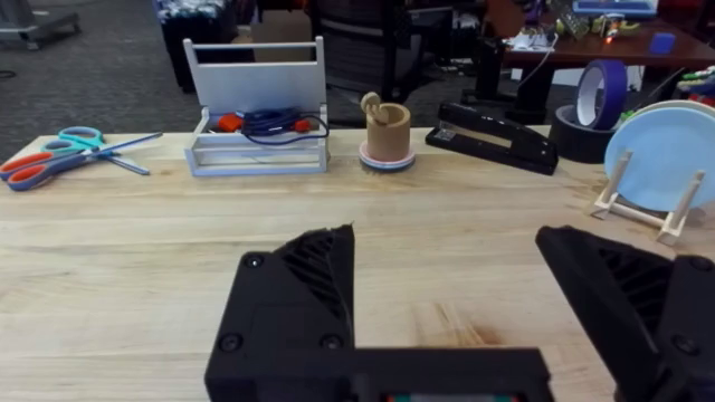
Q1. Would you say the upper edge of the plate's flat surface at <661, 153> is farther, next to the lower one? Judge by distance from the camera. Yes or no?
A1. no

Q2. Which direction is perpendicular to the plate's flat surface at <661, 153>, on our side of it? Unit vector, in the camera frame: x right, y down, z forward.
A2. [-0.67, 0.33, -0.67]

